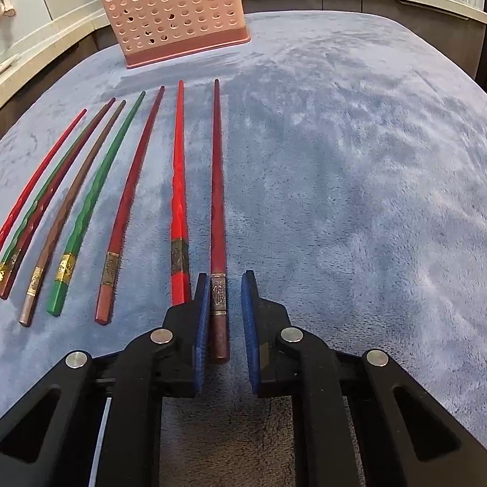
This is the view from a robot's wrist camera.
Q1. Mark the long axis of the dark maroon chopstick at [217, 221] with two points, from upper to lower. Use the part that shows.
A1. [216, 79] and [220, 362]

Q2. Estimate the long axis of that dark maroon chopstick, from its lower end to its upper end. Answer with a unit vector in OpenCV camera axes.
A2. x=-0.07, y=-0.85, z=0.53

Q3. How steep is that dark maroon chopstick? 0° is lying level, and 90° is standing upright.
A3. 0°

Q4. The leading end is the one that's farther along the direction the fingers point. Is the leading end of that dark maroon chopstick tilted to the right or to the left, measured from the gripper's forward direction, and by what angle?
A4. Left by 2°

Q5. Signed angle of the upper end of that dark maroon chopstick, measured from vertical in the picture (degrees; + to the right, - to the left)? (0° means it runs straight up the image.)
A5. -1

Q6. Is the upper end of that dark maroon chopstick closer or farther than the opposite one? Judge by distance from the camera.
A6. Farther

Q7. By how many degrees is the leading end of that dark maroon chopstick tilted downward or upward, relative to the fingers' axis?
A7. Up by 37°

